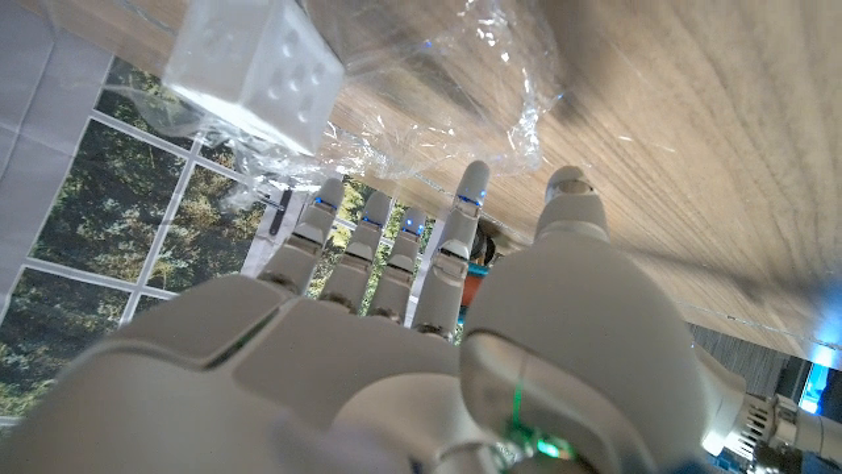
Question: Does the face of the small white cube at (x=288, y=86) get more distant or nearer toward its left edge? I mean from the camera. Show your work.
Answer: Normal (right, down, forward): (0.88, 0.34, -0.33)
Result: Nearer

